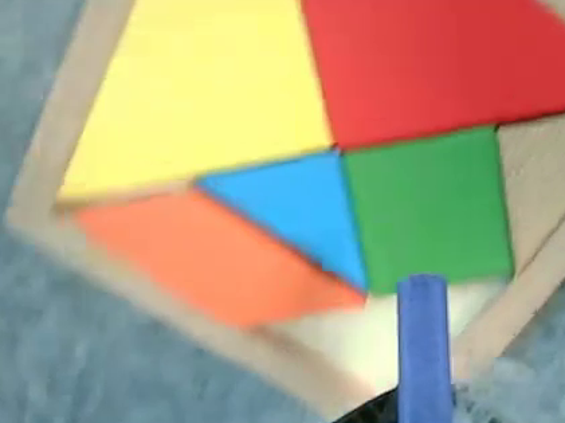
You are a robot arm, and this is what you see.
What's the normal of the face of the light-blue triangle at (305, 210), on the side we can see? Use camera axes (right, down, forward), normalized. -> (-0.28, 0.27, -0.92)
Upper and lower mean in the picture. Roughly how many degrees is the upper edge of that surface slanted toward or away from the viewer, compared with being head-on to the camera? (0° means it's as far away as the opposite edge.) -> 16 deg toward the viewer.
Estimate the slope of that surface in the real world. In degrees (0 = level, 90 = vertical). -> 1 deg.
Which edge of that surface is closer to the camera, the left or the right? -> The right edge.
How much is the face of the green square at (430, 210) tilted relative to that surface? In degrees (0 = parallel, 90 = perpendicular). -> 2 deg.
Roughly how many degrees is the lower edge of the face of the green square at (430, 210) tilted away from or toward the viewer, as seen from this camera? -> 14 deg away from the viewer.
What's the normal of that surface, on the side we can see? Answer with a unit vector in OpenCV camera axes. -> (-0.25, 0.25, -0.93)
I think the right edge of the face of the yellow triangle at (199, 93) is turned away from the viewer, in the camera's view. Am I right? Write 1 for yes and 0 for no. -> 0
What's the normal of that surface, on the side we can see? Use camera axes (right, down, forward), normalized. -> (-0.28, 0.26, -0.92)
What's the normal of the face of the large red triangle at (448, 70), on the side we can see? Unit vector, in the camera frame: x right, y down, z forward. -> (-0.26, 0.25, -0.93)
